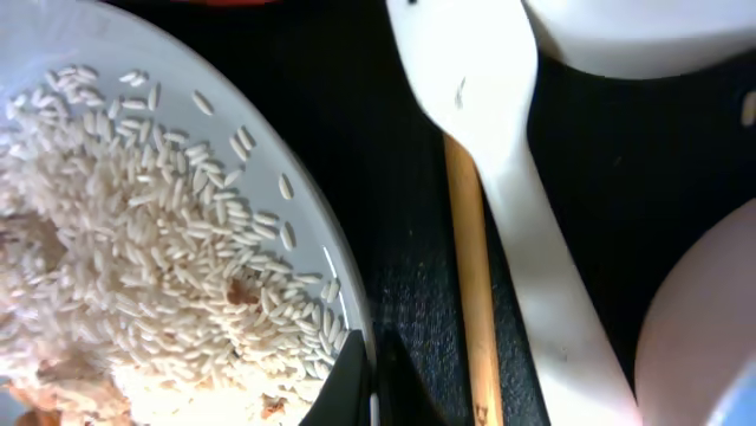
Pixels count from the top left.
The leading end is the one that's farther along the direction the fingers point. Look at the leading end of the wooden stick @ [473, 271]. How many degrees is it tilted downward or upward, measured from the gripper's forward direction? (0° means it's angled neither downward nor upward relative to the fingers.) 75° upward
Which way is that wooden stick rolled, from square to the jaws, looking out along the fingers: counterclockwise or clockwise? Counterclockwise
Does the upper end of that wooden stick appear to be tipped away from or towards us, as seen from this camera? Towards us
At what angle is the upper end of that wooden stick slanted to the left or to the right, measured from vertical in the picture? 6° to the left
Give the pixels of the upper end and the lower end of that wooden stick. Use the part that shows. [458, 133] and [490, 425]
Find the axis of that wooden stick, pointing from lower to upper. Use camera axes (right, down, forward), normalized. [-0.15, -0.97, -0.19]
